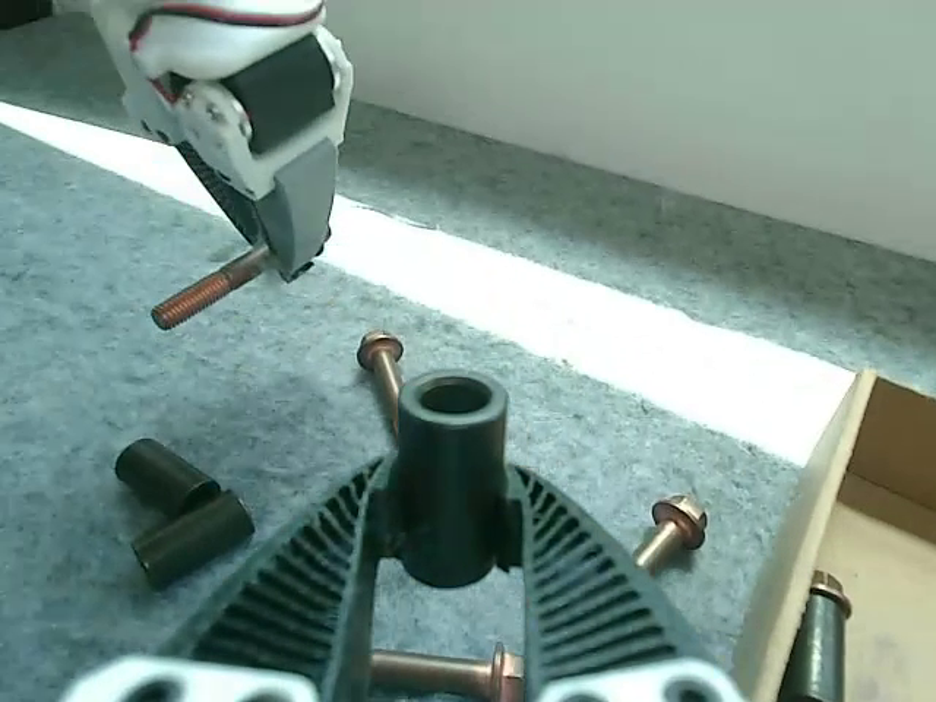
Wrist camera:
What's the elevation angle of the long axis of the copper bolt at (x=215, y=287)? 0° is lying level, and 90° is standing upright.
7 deg
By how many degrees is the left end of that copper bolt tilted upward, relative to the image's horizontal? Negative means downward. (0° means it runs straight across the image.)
-32
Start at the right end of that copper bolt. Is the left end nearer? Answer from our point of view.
yep
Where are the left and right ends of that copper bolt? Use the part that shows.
(x=156, y=324) and (x=271, y=251)
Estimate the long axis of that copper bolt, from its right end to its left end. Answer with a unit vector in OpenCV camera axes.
x=-0.62, y=0.58, z=-0.54
